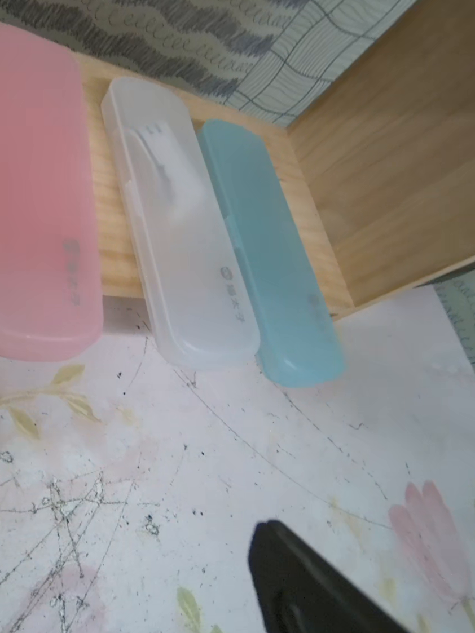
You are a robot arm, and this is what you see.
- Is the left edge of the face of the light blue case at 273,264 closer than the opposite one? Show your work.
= Normal (right, down, forward): [0.66, -0.40, -0.64]
Result: Yes
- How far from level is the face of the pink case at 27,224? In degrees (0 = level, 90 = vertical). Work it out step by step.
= Normal (right, down, forward): [0.68, -0.43, -0.59]
Up: [0.69, -0.40, -0.60]
Result: 2°
